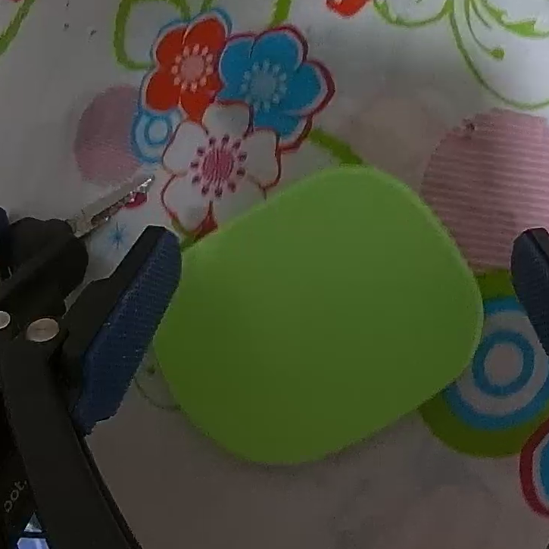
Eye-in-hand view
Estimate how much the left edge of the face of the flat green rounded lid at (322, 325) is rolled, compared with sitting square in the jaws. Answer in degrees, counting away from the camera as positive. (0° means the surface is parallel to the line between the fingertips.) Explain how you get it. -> Normal (right, down, forward): [-0.20, -0.05, -0.98]
Line between the fingertips: [0.99, 0.03, -0.14]
Result: 4
